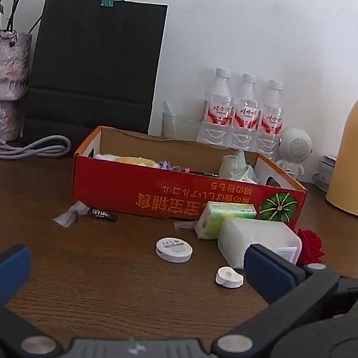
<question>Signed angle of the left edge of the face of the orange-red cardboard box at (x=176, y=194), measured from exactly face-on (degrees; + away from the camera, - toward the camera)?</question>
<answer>-5</answer>
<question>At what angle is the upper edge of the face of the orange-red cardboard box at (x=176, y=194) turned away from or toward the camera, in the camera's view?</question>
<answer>Toward by 24 degrees</answer>
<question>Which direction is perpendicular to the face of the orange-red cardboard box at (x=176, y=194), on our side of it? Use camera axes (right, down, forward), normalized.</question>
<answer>[0.08, 0.36, -0.93]</answer>
